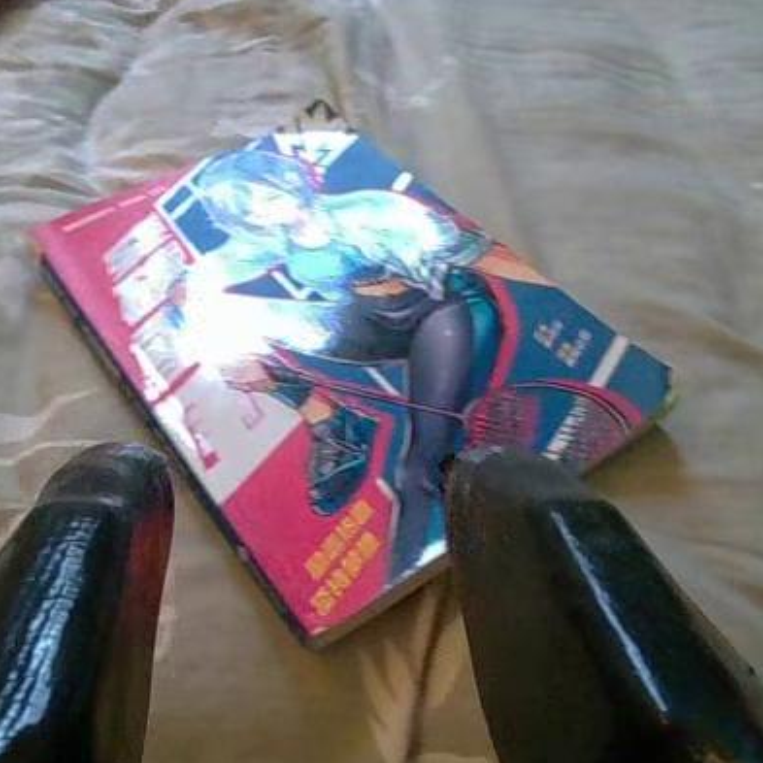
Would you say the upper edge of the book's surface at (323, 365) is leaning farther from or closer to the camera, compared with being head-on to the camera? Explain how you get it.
Normal (right, down, forward): x=0.02, y=-0.64, z=-0.77
Result: Farther.
